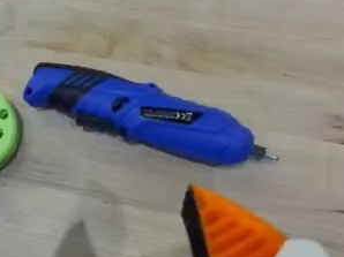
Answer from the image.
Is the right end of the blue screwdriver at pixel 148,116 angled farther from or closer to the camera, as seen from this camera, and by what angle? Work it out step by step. Ends: right 277,160; left 29,74
Axis, left to right (right, down, forward): (0.94, 0.35, -0.05)
Result: closer by 7°
